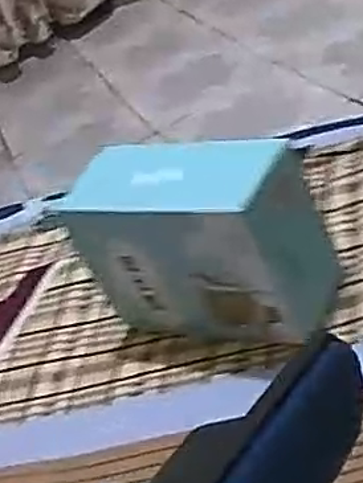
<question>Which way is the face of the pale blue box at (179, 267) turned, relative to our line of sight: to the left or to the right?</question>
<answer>left</answer>
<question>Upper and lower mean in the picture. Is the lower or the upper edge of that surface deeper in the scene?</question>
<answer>lower</answer>
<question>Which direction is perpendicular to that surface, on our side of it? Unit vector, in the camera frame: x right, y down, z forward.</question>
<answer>x=-0.50, y=0.64, z=-0.59</answer>
